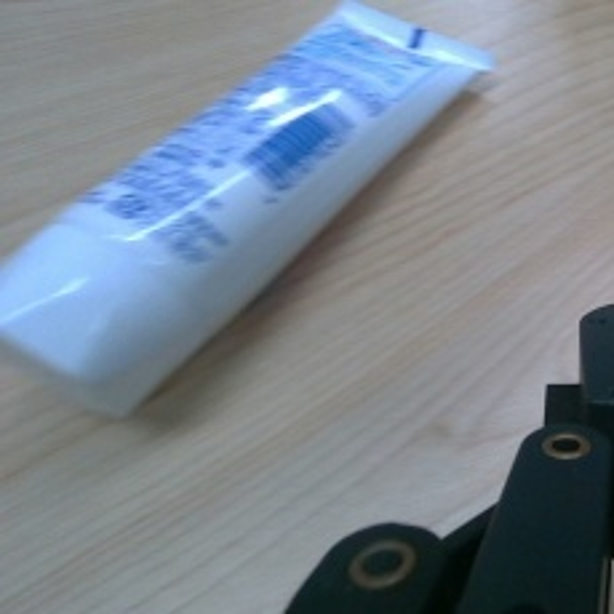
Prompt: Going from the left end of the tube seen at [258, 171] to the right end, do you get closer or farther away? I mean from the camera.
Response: farther away

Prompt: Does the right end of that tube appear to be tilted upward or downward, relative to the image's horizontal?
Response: up

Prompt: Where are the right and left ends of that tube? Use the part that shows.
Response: [456, 7] and [21, 367]

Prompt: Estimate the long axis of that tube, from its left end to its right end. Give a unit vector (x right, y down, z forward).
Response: [0.57, -0.70, 0.43]

